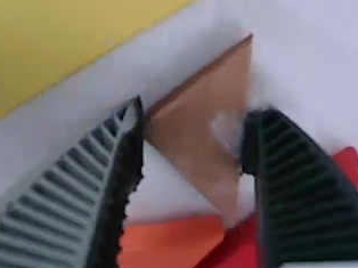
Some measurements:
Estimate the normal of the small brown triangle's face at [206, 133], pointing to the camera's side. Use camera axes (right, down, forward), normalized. (0.05, 0.65, -0.76)
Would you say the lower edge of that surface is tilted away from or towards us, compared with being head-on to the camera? Away
